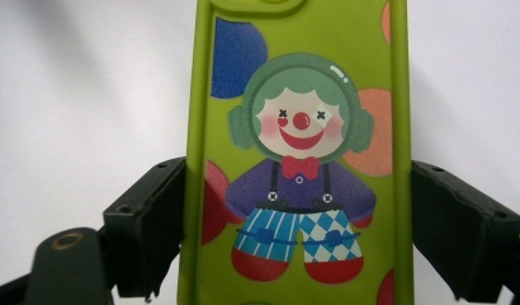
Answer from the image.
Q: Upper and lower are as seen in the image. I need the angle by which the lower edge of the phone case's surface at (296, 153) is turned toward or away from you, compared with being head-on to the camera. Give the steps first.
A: Normal (right, down, forward): x=-0.05, y=-0.09, z=-0.99
Result: 5° toward.
